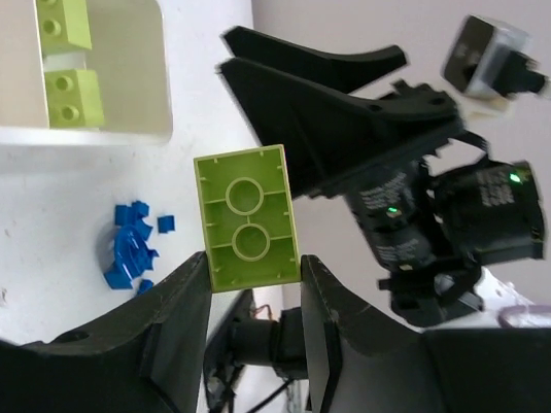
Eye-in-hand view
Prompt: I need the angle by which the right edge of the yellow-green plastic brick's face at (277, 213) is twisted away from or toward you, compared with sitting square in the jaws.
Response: 0 deg

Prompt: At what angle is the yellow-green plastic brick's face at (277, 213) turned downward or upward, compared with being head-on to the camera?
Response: Up by 1 deg

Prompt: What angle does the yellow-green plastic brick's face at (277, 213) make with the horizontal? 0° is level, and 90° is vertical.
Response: 76 deg

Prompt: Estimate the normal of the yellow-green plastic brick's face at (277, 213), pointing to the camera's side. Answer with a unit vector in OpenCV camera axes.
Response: [0.00, -0.04, -1.00]

